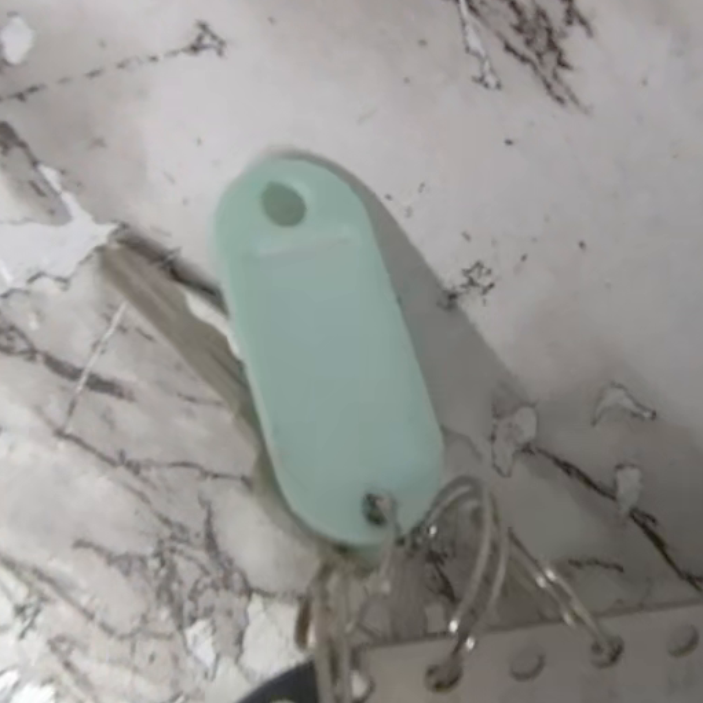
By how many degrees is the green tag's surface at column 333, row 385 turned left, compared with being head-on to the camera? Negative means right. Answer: -7
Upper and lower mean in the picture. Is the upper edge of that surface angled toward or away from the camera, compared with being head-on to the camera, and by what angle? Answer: Away from the camera by 2°.
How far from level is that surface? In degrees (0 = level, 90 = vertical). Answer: 16°.
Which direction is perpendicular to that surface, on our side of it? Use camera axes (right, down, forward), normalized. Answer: (0.13, -0.07, -0.99)
